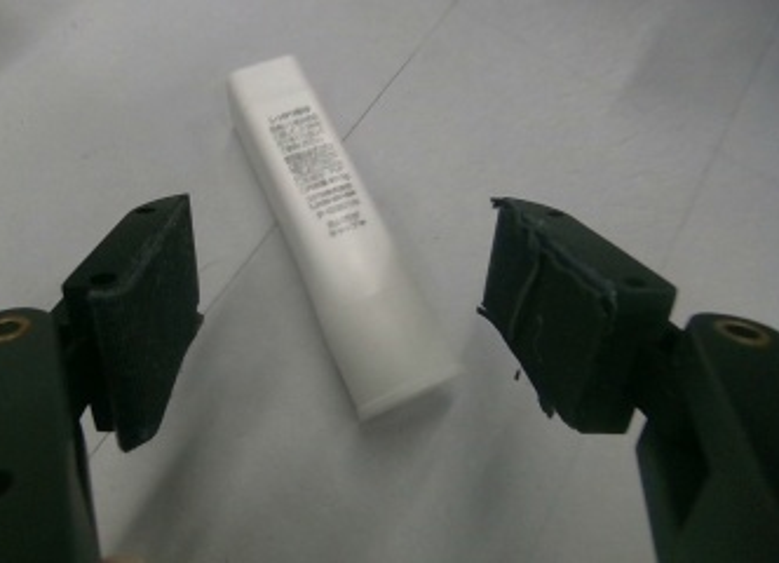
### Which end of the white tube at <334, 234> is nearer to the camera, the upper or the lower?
Lower.

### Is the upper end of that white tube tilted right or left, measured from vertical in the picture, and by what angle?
25 deg left.

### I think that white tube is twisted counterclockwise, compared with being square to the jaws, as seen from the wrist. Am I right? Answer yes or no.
Yes.

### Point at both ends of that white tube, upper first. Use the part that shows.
<254, 62> and <410, 399>

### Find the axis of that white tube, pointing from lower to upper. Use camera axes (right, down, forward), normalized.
(-0.42, -0.88, 0.24)

